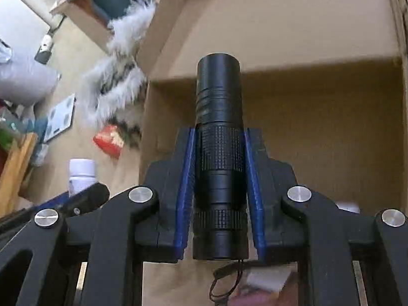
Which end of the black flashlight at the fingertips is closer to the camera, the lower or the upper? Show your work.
Ends: lower (219, 260); upper (221, 53)
Axis, upper to lower (right, down, forward): (-0.03, 0.96, -0.26)
Result: Lower.
